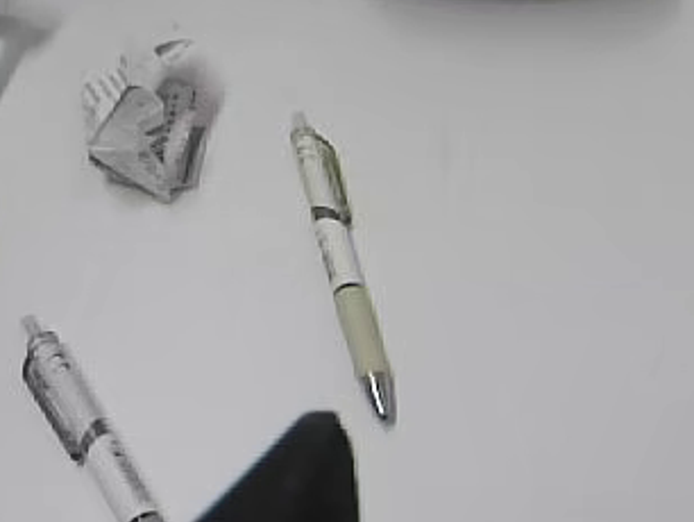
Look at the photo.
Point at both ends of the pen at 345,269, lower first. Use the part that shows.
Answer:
386,424 and 303,112
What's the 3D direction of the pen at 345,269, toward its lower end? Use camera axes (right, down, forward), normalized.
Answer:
(0.20, 0.77, -0.61)
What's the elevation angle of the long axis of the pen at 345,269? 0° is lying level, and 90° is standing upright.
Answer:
0 degrees
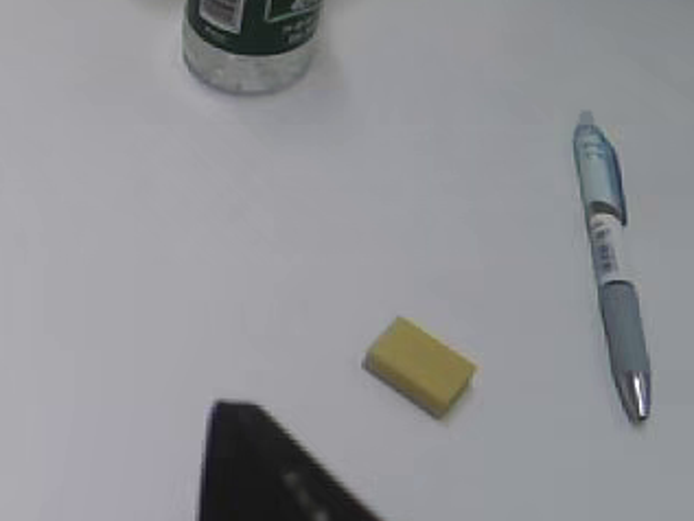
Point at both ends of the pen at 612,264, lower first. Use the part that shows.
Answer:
638,421 and 587,112
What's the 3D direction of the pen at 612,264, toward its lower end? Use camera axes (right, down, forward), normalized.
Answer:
(-0.03, 0.79, -0.62)
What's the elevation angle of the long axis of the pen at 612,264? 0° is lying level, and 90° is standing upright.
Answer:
0 degrees
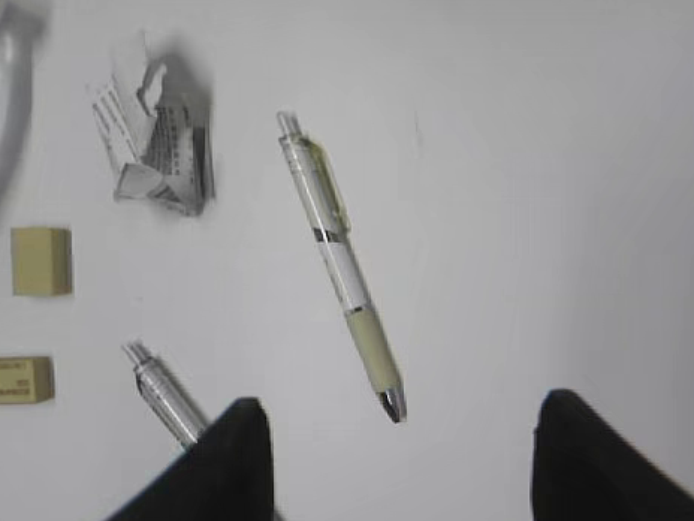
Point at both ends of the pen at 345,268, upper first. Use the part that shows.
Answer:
288,109 and 399,421
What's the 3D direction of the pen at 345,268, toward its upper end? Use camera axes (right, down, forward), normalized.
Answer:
(-0.33, -0.94, 0.05)
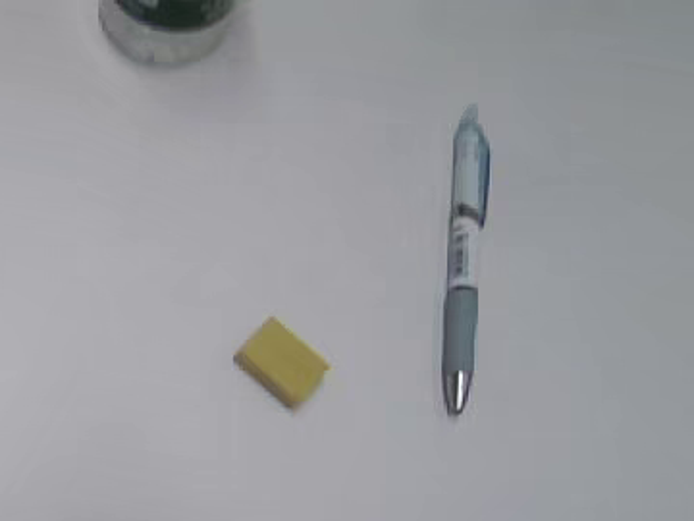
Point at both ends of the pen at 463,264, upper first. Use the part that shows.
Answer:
473,105 and 454,414
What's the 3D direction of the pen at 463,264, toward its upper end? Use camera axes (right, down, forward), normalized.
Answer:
(0.06, -0.86, 0.50)
